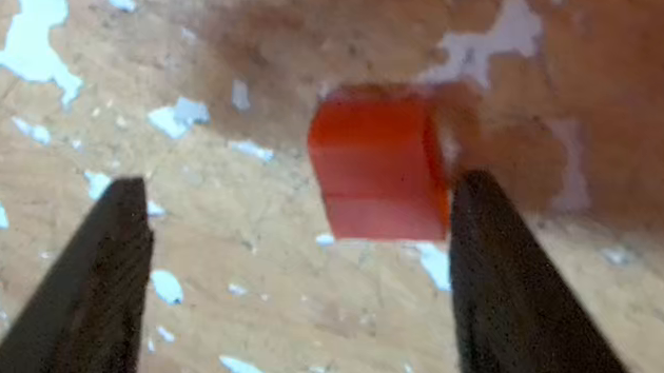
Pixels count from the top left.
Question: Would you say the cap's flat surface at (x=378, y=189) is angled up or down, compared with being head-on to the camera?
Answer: down

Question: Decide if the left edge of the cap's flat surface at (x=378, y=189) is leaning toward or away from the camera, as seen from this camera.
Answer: away

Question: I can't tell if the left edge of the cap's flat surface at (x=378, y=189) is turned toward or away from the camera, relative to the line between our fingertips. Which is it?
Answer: away

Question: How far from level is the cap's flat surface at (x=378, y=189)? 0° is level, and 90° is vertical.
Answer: 4 degrees

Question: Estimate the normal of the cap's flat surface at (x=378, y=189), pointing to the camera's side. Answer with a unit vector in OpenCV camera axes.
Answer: (-0.18, 0.75, -0.64)

